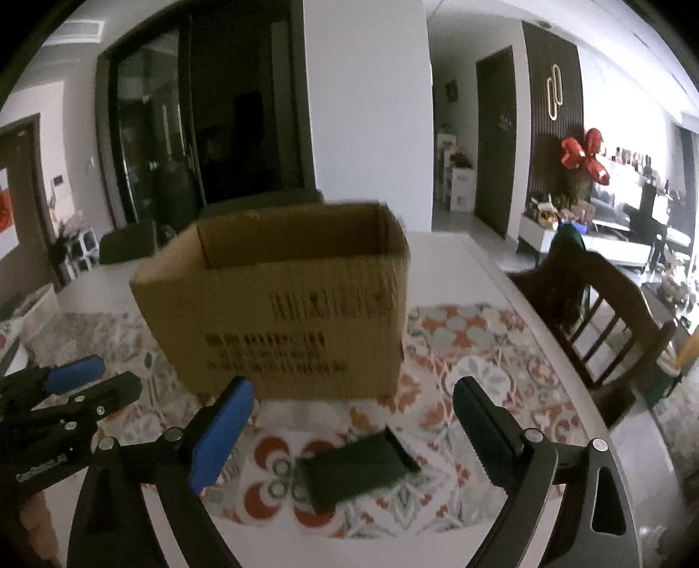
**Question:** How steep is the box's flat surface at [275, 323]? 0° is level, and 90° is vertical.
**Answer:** 89 degrees.

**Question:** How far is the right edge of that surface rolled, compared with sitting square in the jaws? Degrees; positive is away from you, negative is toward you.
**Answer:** 1

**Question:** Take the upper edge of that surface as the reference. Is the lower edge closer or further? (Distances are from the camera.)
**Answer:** Further.

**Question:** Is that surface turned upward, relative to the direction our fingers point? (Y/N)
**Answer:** N

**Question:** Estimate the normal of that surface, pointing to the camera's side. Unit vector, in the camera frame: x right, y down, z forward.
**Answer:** (0.00, 0.54, -0.84)

